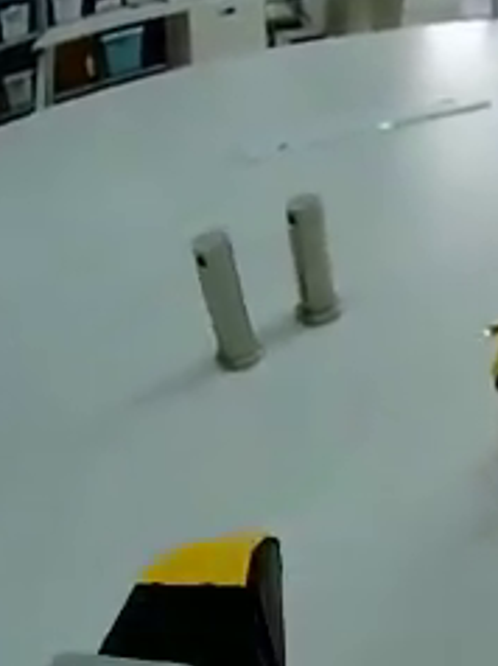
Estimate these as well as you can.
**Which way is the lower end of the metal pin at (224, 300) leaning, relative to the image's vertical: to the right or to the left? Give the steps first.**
Ends: lower (244, 369); upper (208, 230)
Result: right

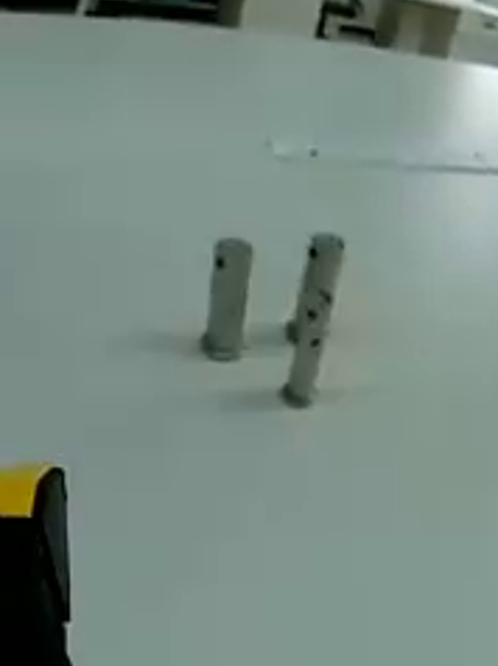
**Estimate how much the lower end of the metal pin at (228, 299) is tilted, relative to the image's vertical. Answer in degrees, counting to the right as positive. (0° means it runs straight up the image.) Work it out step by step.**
Ends: lower (223, 360); upper (234, 238)
Result: -5

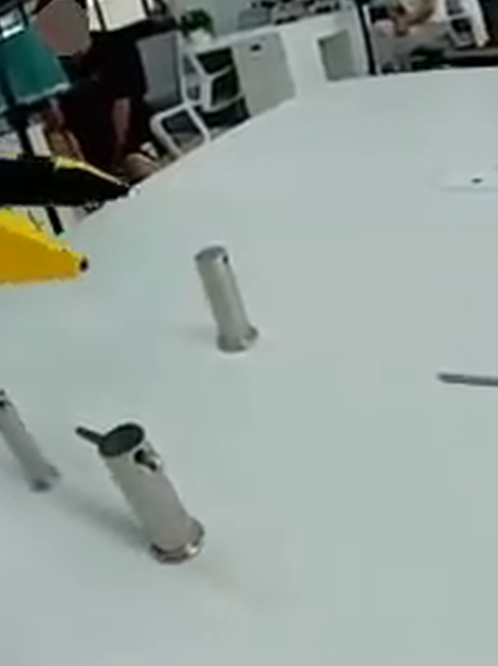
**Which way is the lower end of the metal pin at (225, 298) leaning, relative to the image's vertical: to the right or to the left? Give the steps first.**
Ends: lower (242, 349); upper (207, 247)
Result: right

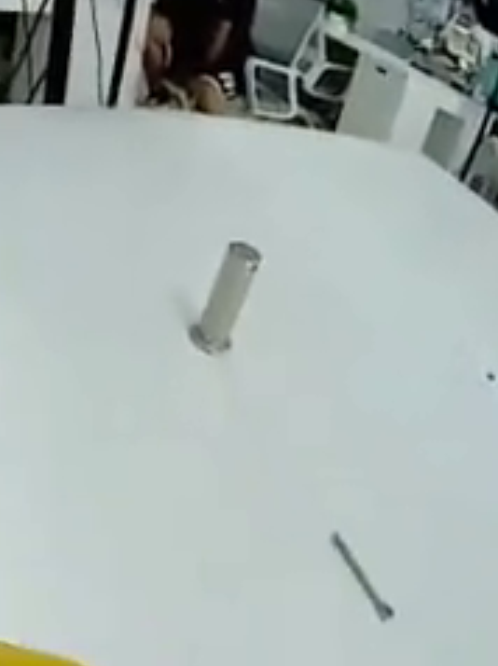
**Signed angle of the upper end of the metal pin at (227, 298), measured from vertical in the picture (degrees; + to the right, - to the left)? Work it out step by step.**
Ends: upper (247, 243); lower (205, 352)
Result: 21

